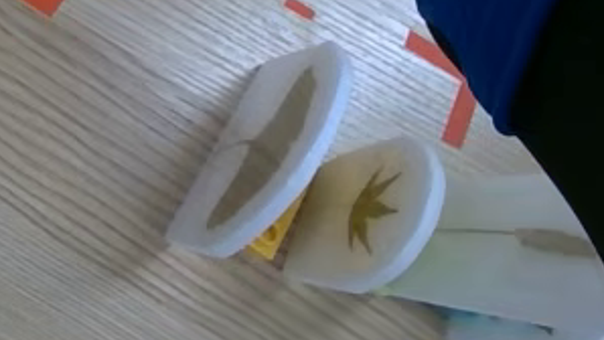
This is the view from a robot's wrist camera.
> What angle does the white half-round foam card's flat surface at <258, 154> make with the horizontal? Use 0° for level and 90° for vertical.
87 degrees
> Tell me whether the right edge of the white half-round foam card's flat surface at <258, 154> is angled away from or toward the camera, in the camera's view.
toward the camera
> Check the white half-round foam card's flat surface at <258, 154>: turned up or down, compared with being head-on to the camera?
up
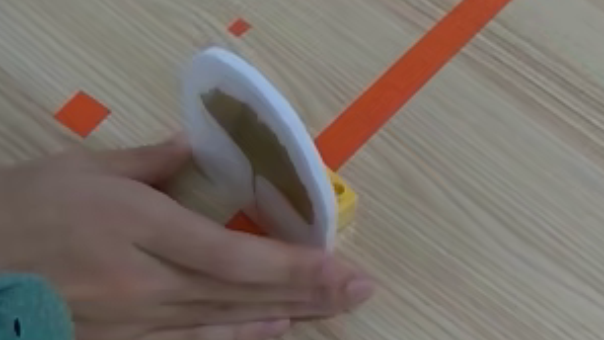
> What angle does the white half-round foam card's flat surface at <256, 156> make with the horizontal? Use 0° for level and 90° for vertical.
84 degrees
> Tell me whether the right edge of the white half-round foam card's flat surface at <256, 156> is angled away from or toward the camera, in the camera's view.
toward the camera
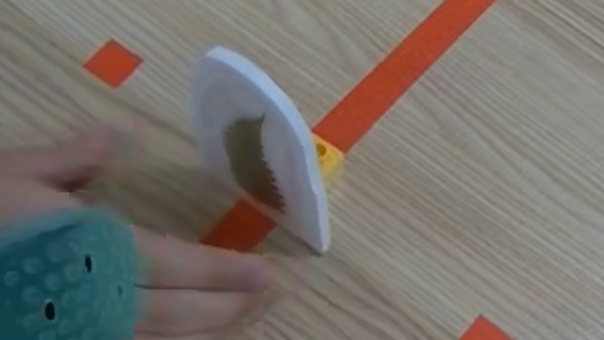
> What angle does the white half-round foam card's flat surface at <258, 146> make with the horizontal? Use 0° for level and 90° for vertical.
85 degrees
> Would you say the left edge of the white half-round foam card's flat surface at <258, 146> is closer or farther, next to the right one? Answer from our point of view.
farther
